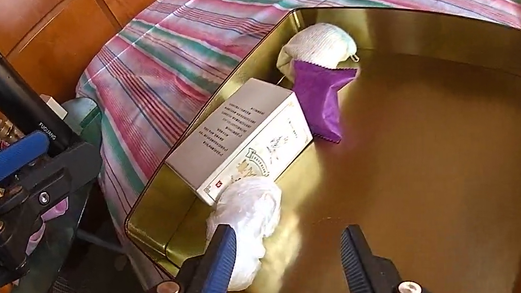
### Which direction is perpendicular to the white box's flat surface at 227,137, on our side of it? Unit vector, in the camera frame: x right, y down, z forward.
x=-0.36, y=-0.61, z=-0.71

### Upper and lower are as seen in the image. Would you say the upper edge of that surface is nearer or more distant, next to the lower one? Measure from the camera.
more distant

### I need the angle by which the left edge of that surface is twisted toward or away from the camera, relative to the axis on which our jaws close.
away by 17 degrees

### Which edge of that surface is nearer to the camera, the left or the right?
right

